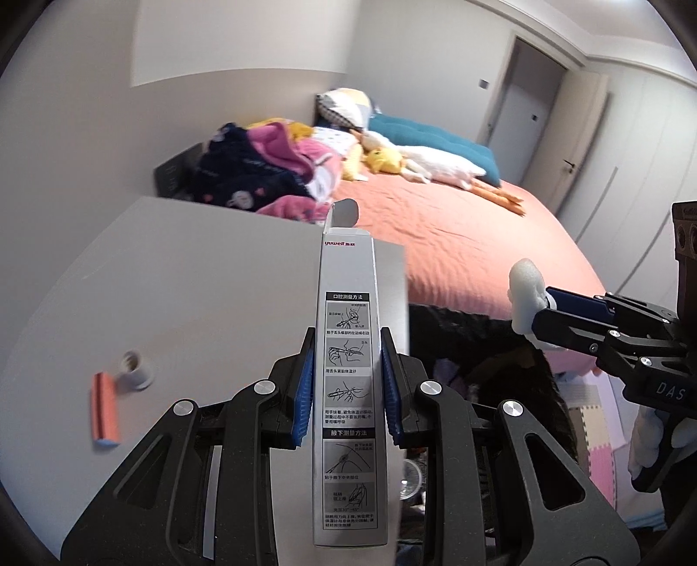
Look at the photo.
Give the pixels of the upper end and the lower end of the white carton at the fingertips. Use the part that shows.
(347,199) and (347,546)

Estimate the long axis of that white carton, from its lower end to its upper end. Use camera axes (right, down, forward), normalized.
x=0.00, y=-0.83, z=0.56

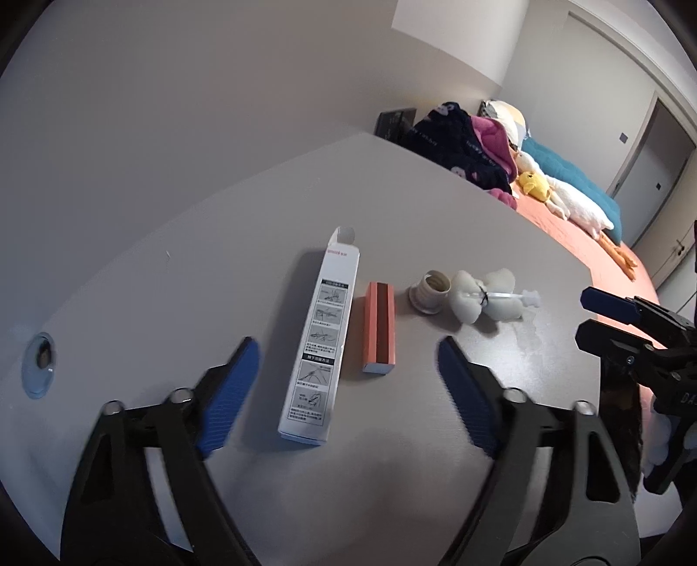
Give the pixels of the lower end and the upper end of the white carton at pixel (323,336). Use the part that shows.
(302,443) and (346,228)

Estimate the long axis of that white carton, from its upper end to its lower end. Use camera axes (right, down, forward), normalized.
x=-0.13, y=0.76, z=-0.63

